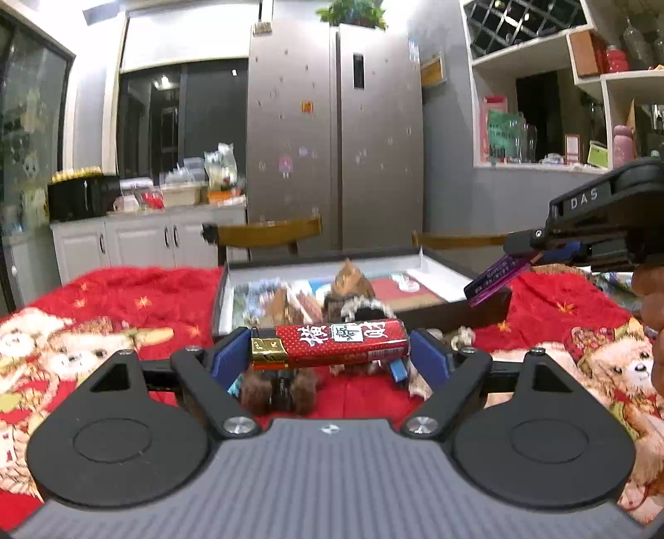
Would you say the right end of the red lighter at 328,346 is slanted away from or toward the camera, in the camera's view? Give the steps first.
Ends: right 407,338; left 249,351
Axis, left to right (right, down, forward): [0.98, -0.03, 0.20]
Result: Away

